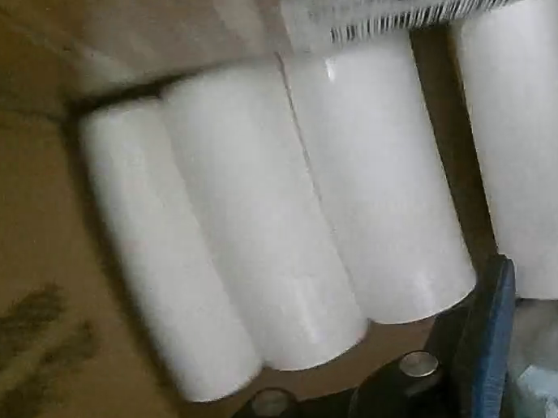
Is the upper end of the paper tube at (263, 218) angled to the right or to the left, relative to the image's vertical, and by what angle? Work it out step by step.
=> Ends: upper (224, 67); lower (321, 363)
Result: To the left by 18 deg.
